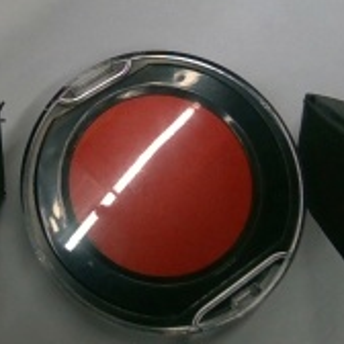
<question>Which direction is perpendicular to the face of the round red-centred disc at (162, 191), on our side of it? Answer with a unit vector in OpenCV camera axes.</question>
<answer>x=0.11, y=-0.20, z=-0.97</answer>
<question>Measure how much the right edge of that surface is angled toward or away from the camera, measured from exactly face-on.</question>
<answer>5° away</answer>
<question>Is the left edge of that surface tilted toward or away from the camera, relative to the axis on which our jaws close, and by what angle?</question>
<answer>2° away</answer>
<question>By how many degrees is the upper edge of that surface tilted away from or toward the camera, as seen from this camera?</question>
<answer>9° away</answer>
